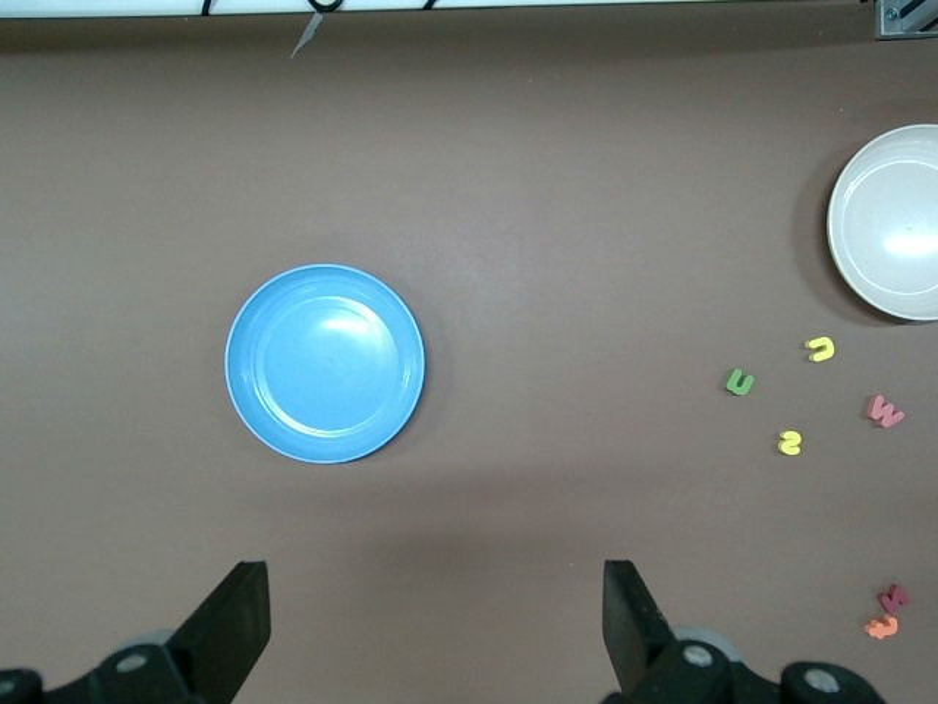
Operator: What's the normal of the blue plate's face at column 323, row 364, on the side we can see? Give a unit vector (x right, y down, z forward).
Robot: x=0.02, y=0.01, z=-1.00
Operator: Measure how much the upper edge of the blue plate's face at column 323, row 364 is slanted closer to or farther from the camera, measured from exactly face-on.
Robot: Closer to the camera by 2°
